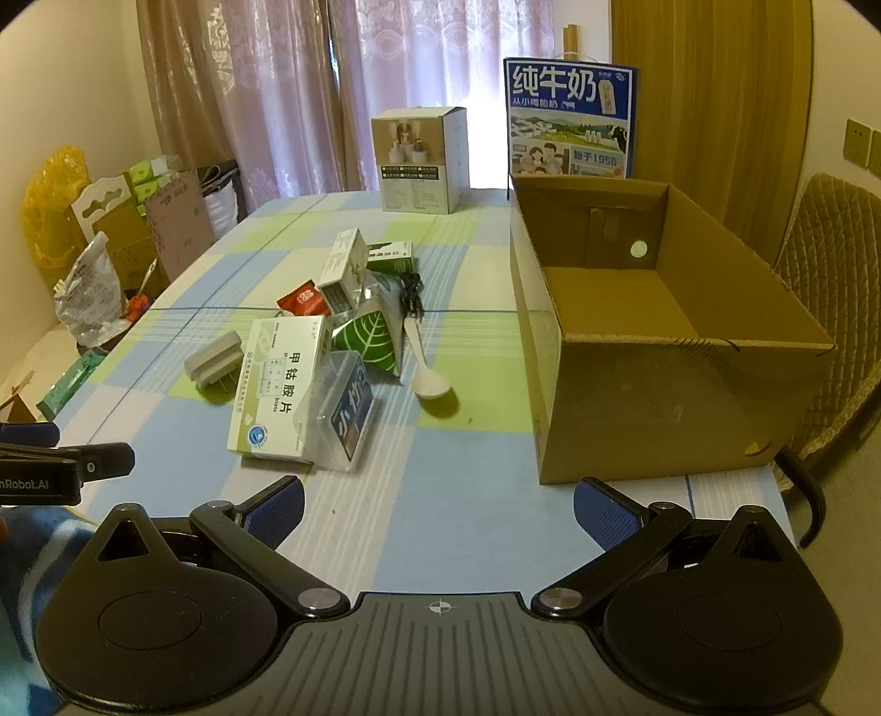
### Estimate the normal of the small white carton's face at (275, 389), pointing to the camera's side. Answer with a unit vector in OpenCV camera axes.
[-0.10, -0.40, -0.91]

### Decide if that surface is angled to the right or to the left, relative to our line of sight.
to the left

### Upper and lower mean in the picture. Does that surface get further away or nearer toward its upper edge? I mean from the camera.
further away

